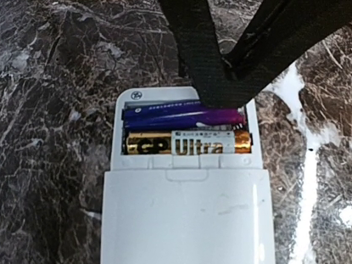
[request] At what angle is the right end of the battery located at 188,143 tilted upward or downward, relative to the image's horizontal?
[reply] Up by 1 degree.
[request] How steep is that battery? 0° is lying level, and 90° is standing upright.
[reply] 0 degrees.
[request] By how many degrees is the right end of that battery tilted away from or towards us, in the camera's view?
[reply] 0 degrees.
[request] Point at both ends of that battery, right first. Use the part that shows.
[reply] 250,142 and 126,144
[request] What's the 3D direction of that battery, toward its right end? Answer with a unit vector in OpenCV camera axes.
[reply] [1.00, -0.02, -0.04]
